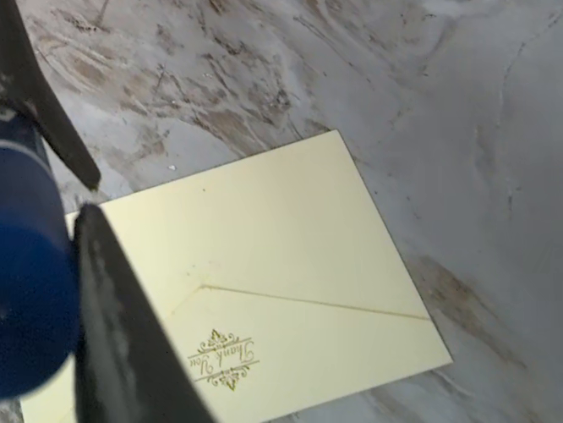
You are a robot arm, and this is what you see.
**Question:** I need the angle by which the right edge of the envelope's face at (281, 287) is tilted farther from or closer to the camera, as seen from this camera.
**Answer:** Farther by 16°.

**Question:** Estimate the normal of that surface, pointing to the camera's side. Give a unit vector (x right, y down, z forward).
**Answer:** x=0.28, y=-0.06, z=-0.96

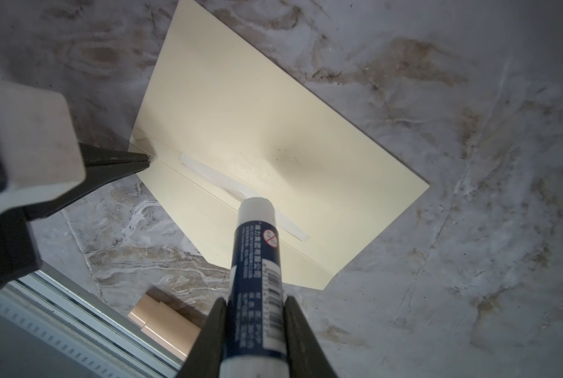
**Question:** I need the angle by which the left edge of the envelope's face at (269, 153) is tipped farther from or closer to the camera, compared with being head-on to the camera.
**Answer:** Farther by 3°.

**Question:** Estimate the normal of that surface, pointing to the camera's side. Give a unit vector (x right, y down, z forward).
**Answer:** x=0.01, y=0.41, z=-0.91

